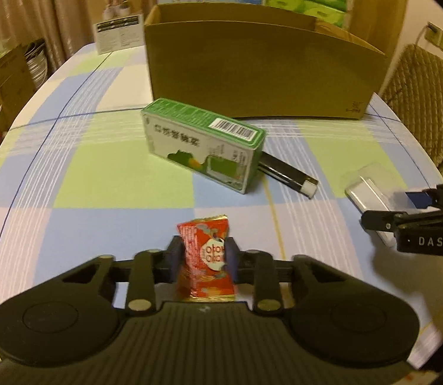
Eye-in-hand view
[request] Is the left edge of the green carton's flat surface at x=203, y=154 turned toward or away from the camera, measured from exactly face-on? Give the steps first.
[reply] Normal (right, down, forward): x=-0.46, y=0.67, z=-0.59
Result: Away
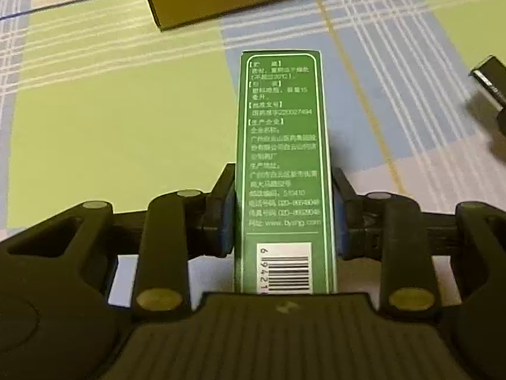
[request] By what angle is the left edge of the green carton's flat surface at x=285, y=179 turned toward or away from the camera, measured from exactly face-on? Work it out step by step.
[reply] Normal (right, down, forward): x=-0.07, y=-0.33, z=-0.94
Result: 0 degrees
